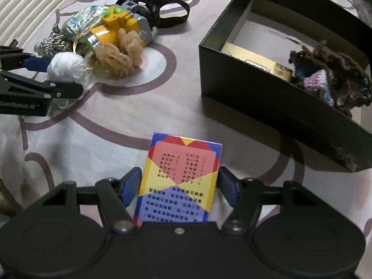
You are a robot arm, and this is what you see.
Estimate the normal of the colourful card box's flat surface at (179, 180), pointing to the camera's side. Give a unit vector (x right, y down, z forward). [-0.10, -0.25, -0.96]
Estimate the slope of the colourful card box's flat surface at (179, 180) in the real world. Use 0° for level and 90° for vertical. 2 degrees
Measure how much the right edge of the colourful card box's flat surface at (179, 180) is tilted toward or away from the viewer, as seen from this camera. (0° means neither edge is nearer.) 7 degrees toward the viewer
